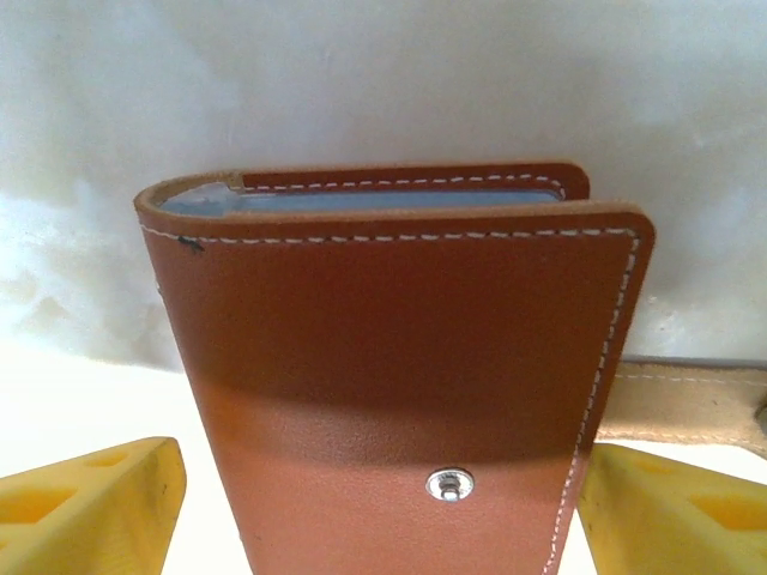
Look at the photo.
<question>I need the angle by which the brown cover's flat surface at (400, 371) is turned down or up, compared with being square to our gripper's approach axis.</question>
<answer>4 degrees down.</answer>
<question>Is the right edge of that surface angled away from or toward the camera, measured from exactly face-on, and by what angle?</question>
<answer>1 degree toward the camera.</answer>
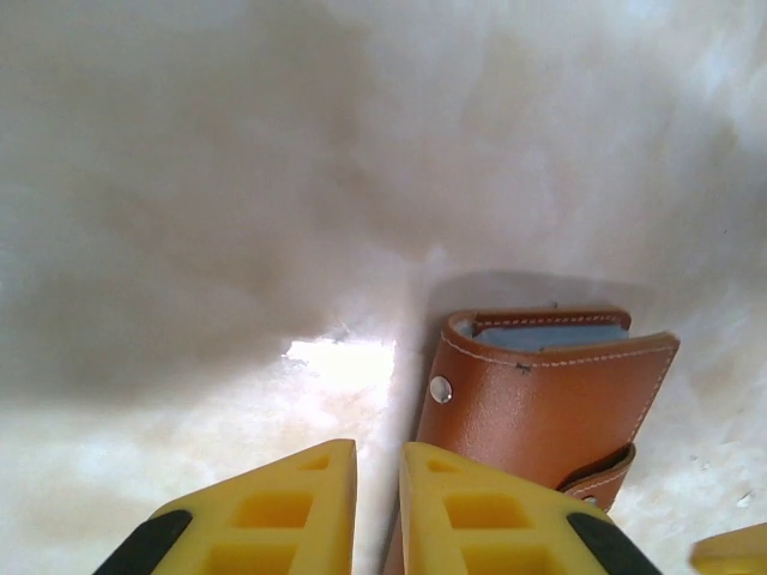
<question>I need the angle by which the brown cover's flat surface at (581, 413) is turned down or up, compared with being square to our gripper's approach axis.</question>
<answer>1 degree up.</answer>
